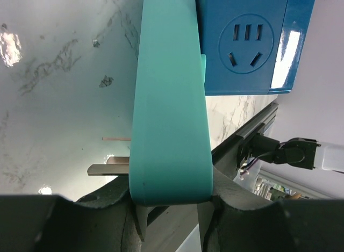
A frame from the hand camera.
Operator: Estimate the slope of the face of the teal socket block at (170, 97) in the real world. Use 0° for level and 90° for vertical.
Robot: 67 degrees
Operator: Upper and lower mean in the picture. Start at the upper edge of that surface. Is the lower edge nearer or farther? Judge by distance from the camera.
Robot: nearer
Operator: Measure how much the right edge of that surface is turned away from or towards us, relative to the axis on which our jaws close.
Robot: away from us by 4 degrees
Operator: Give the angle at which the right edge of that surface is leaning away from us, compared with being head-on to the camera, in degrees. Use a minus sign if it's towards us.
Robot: 3
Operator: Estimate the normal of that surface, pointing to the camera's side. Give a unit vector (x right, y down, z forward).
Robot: (0.04, -0.44, -0.90)
